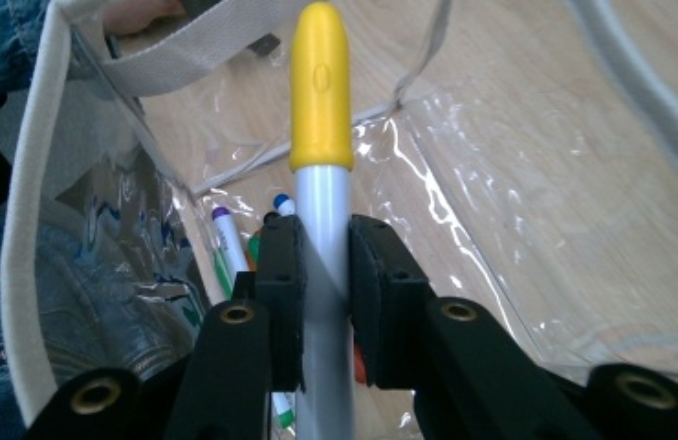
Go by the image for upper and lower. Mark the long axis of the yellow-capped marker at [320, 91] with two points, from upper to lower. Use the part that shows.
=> [322, 2] and [319, 171]
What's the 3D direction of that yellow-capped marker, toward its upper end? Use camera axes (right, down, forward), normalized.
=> (0.01, -0.98, 0.18)
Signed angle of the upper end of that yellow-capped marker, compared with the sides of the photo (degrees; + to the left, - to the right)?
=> -1
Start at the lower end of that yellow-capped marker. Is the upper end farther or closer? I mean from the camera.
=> Farther.
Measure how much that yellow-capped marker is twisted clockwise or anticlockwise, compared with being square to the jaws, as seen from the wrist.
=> Clockwise by 1 degree.
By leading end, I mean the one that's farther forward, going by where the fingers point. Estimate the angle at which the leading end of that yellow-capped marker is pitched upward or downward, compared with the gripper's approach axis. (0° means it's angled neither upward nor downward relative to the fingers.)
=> Upward by 62 degrees.
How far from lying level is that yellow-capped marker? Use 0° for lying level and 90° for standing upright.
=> 7 degrees.
